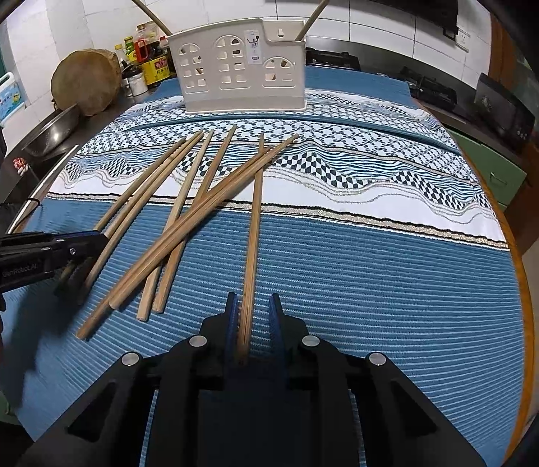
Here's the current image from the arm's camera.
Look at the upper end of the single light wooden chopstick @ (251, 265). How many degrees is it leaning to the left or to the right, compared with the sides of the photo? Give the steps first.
Ends: upper (259, 169); lower (242, 360)
Result: 5 degrees to the right

